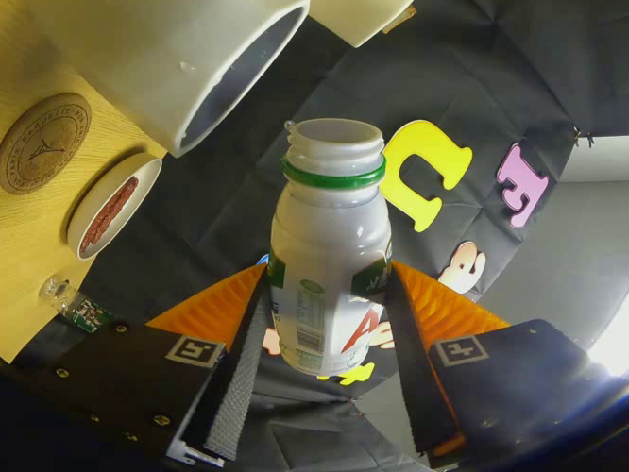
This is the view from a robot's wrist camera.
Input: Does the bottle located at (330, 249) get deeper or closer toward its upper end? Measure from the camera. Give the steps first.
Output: Ends: upper (336, 118); lower (324, 376)
Axis, lower to upper (right, down, forward): [0.02, -0.89, -0.46]
Result: Closer
